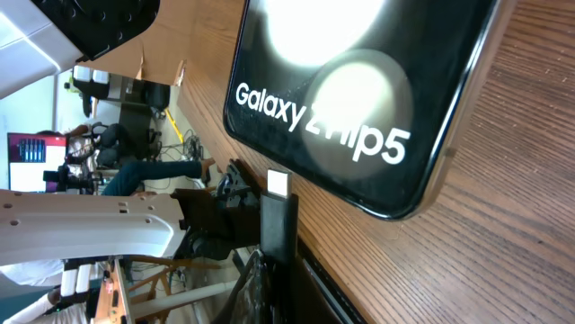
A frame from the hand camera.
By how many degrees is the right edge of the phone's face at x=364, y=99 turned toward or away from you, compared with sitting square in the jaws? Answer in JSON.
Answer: {"direction": "toward", "degrees": 43}
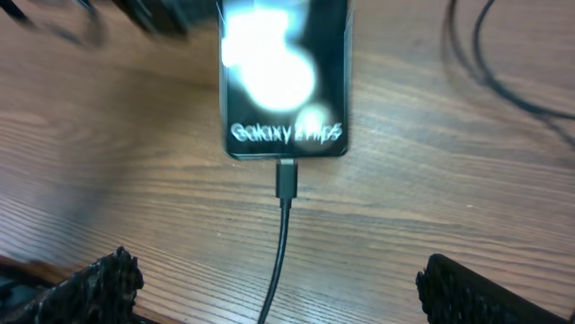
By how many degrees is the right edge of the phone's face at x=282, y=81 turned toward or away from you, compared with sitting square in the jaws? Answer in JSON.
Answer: {"direction": "away", "degrees": 11}
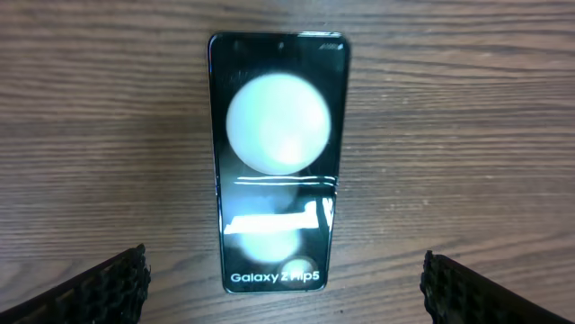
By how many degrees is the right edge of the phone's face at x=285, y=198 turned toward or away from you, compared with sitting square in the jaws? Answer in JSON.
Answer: {"direction": "away", "degrees": 4}
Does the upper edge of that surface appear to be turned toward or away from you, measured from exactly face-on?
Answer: Toward
